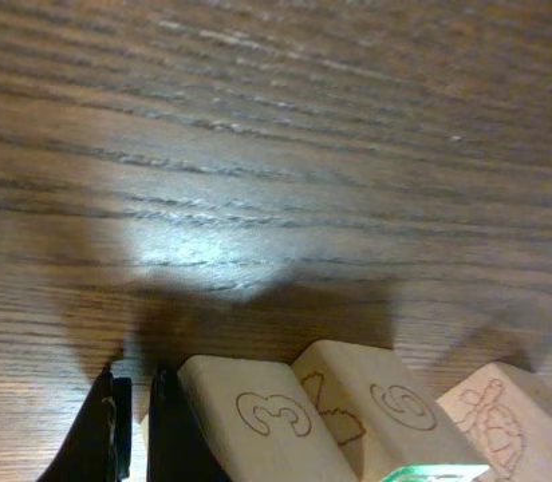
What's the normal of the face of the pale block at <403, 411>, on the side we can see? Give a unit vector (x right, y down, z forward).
x=0.50, y=-0.77, z=-0.39

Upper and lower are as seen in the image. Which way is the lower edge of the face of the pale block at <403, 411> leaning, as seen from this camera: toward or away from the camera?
toward the camera

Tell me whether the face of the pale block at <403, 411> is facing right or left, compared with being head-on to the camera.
right

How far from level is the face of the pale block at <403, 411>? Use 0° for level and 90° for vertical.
88°

